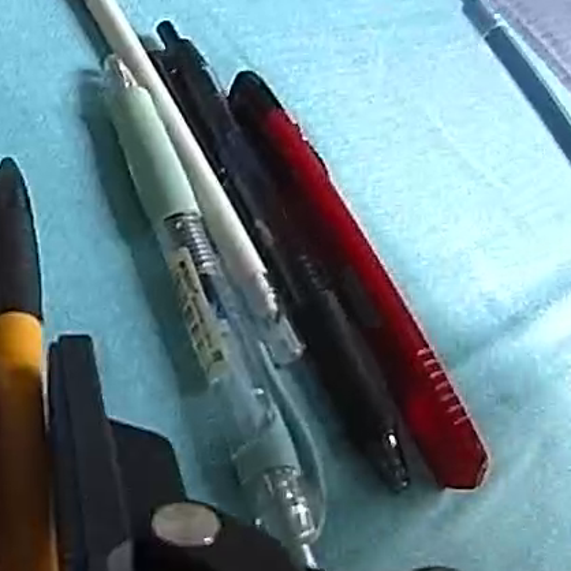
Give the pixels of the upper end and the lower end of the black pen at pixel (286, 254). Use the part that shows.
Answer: (156, 25) and (404, 488)
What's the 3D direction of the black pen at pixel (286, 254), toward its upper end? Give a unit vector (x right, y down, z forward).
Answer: [-0.44, -0.82, 0.36]
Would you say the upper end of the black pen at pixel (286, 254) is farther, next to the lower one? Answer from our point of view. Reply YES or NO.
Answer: YES
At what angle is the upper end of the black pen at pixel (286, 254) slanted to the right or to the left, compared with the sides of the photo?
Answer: 28° to the left
